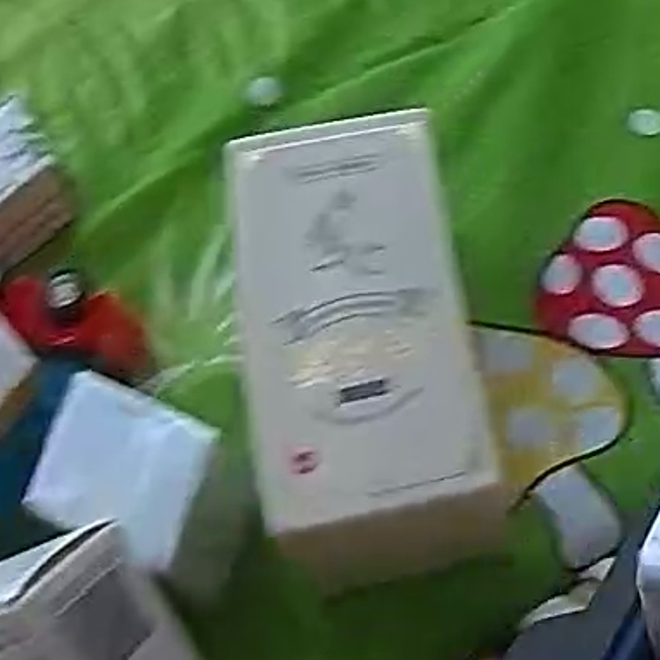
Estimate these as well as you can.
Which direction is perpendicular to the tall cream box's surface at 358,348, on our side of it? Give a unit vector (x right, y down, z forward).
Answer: [-0.17, -0.43, -0.89]
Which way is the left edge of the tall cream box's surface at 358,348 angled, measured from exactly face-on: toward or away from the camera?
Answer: Away.
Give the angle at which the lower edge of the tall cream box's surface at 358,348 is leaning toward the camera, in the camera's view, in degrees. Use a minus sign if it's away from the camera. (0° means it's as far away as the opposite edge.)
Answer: 25
